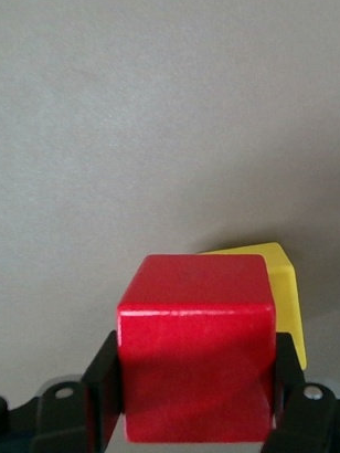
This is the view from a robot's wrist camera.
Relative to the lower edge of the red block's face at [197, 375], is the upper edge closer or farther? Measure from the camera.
closer
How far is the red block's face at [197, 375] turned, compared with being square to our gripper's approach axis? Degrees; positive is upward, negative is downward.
-4
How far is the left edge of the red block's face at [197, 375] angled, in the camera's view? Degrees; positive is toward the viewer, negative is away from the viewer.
-5
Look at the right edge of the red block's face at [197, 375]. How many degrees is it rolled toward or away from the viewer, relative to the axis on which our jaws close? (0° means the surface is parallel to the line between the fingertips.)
toward by 1 degree
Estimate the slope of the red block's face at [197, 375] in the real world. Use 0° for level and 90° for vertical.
2 degrees
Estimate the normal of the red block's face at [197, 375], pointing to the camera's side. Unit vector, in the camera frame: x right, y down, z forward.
x=-0.14, y=0.23, z=-0.96
